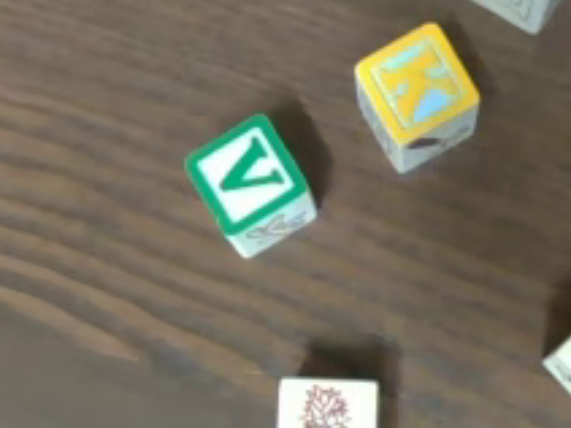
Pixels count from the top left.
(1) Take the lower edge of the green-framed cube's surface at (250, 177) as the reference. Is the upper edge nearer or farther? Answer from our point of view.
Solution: Farther.
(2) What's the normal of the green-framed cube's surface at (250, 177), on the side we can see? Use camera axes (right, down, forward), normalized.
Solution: (-0.14, -0.25, -0.96)
